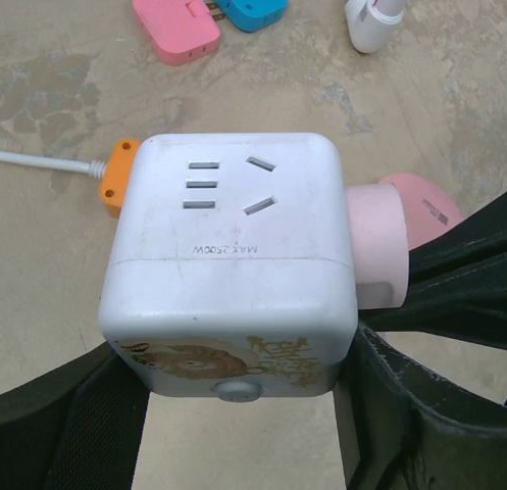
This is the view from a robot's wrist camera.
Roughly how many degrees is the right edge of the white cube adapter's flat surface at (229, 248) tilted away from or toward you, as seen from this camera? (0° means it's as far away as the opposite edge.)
5° toward

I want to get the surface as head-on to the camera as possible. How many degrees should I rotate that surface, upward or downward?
Turn it 32° down

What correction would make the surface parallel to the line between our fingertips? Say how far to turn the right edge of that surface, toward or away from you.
Turn it 1° away from me

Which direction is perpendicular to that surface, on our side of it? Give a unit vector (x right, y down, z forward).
x=-0.03, y=-0.54, z=-0.84

